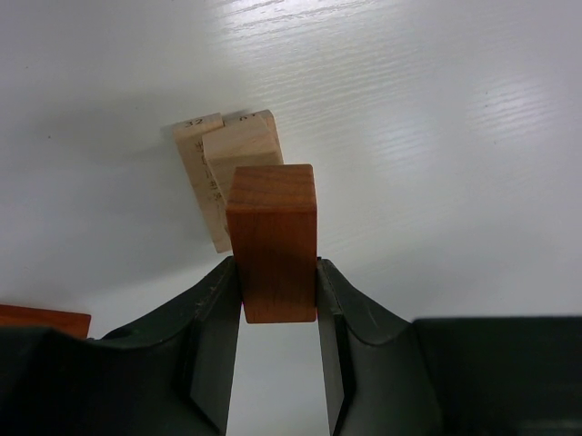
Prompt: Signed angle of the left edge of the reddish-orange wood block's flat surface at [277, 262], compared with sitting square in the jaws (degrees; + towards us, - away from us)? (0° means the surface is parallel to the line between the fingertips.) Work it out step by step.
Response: Normal (right, down, forward): (-0.01, 0.59, -0.80)
Line between the fingertips: (1.00, -0.01, -0.01)
Result: -1

